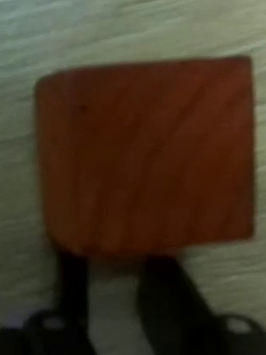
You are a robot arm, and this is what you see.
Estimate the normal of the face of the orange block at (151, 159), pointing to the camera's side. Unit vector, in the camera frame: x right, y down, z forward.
x=0.27, y=0.06, z=-0.96
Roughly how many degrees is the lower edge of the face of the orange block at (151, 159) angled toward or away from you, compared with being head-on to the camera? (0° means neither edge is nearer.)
Away by 2 deg
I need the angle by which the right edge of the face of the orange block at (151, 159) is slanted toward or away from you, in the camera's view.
Away by 17 deg
